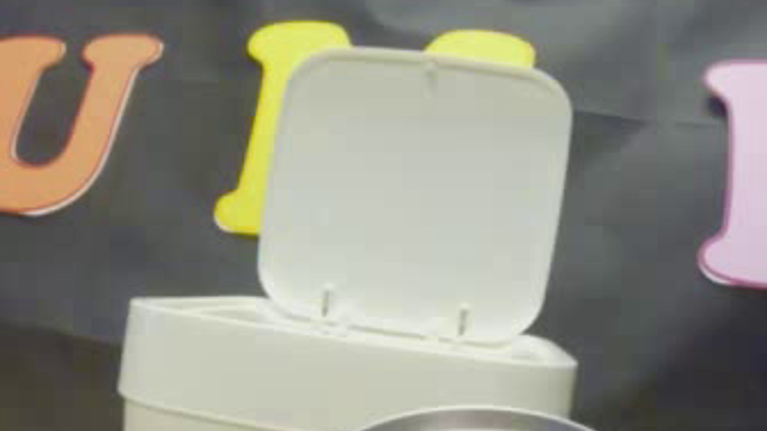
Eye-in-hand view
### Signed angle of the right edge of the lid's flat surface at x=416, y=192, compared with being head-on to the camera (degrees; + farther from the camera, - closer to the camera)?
-5

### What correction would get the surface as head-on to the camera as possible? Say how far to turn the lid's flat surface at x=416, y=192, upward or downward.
turn it downward by 5 degrees

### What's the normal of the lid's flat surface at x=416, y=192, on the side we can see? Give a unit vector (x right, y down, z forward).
[-0.13, -0.06, -0.99]

